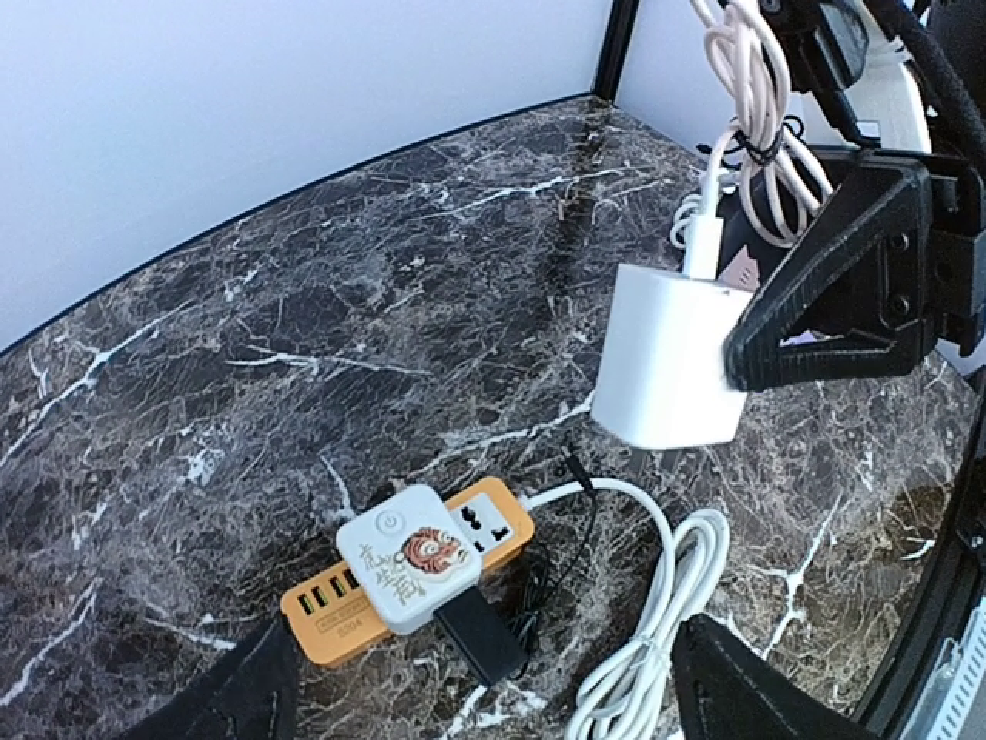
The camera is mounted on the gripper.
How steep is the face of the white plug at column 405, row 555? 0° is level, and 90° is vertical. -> 0 degrees
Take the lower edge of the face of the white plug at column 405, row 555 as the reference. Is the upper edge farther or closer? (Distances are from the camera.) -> Farther
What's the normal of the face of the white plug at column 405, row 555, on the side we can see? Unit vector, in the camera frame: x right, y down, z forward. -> (0.10, -0.57, -0.81)
